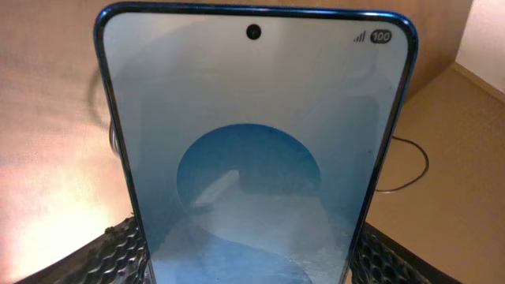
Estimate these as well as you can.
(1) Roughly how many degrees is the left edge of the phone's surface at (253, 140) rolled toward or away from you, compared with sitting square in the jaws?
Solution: 3° away
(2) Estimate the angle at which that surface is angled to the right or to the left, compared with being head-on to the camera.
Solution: 3° left
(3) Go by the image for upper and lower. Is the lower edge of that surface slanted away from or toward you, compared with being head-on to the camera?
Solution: away
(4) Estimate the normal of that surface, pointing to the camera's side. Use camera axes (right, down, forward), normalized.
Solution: [-0.05, 0.44, -0.90]
